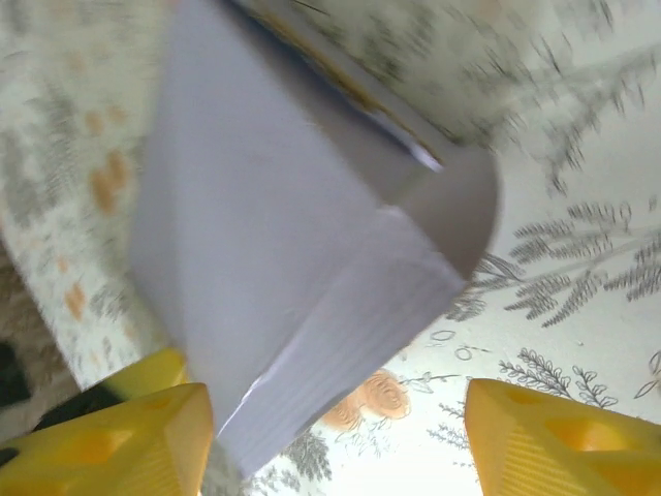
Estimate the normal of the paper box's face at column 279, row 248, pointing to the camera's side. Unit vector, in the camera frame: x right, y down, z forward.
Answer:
[-0.72, 0.22, -0.66]
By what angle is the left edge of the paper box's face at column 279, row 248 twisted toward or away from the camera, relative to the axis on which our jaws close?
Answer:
46 degrees away
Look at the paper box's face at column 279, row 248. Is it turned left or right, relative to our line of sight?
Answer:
left
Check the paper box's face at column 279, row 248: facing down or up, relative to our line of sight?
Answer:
down
